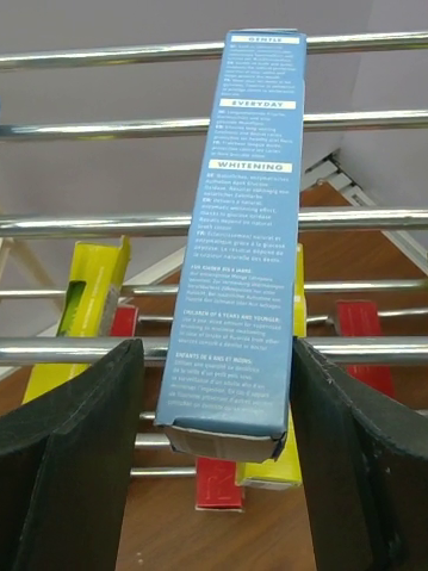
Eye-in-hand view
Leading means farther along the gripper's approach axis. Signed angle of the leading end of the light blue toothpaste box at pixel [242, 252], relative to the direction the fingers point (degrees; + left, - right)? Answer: -7
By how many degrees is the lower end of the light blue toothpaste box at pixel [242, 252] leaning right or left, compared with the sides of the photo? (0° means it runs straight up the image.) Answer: 6° left.
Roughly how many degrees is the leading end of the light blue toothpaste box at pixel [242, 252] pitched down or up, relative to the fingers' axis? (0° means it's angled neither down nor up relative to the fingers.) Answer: 13° up.
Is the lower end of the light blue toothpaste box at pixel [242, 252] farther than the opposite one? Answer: No.
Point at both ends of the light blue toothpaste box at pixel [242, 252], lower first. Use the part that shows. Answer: [220, 458] and [265, 29]
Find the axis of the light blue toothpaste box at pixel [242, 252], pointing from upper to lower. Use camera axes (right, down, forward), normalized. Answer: x=-0.12, y=0.88, z=-0.46
